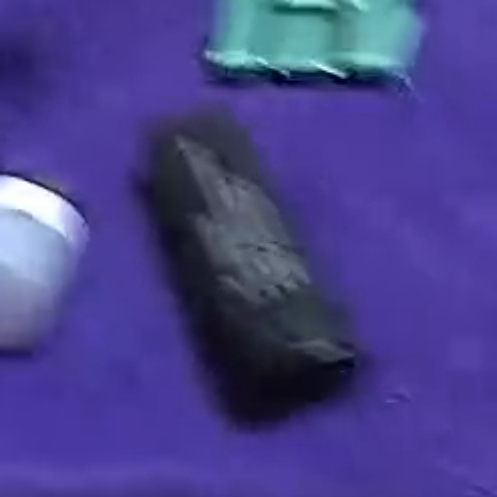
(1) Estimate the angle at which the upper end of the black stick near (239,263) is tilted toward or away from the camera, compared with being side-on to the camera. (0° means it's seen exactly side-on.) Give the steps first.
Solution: Ends: upper (184,112); lower (297,413)
Axis, lower to upper (right, down, forward): x=-0.26, y=-0.63, z=0.73
Result: 48 degrees away
